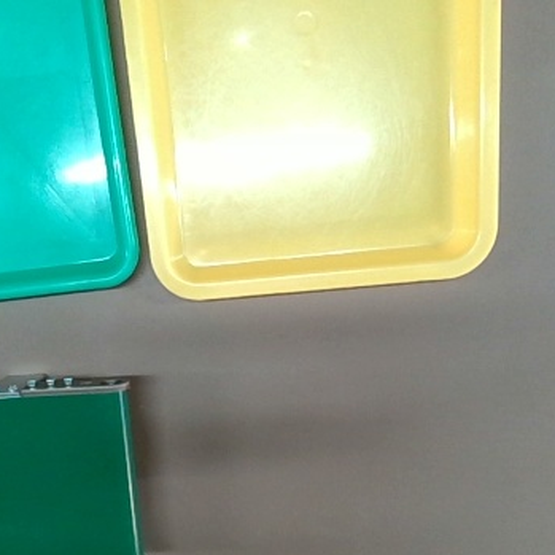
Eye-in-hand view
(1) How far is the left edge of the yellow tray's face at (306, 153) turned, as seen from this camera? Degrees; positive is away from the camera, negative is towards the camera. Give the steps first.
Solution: Normal (right, down, forward): x=0.04, y=0.08, z=-1.00
Result: -5
